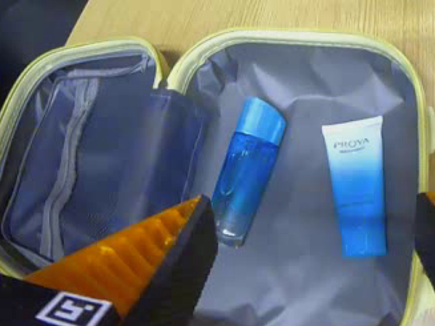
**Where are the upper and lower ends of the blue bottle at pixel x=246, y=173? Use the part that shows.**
x=266, y=100 and x=225, y=245

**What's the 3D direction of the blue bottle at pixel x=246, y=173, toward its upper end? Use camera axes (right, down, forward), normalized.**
(0.27, -0.95, 0.17)

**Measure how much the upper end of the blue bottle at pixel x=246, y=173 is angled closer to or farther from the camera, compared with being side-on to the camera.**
9° farther.

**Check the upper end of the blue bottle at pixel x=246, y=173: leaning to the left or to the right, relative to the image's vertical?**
Right.

